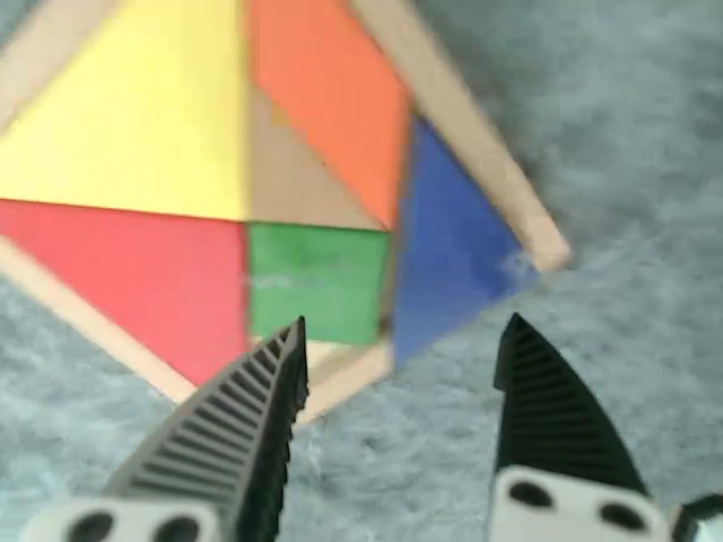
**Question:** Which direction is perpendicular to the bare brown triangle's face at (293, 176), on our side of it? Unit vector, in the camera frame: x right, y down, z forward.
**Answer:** [-0.01, 0.53, -0.85]

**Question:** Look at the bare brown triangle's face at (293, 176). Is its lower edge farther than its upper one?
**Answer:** Yes.

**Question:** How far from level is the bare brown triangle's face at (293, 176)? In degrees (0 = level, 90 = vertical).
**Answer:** 4°.

